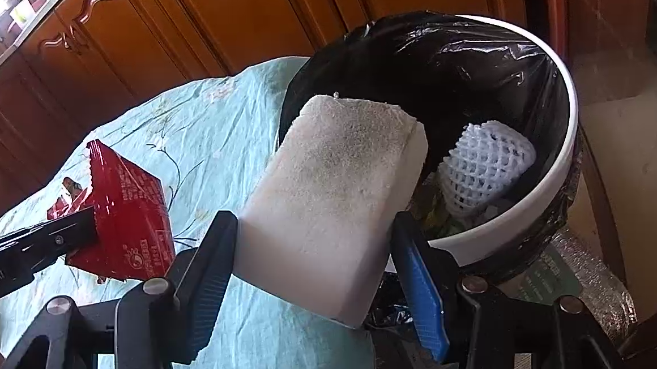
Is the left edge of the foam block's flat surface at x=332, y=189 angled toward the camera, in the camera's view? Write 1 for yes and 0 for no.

0

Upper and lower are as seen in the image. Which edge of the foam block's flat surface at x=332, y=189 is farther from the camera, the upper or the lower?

upper

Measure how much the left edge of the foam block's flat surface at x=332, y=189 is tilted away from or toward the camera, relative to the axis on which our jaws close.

18 degrees away

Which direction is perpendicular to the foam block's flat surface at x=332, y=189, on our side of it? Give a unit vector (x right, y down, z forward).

[-0.27, -0.48, -0.83]

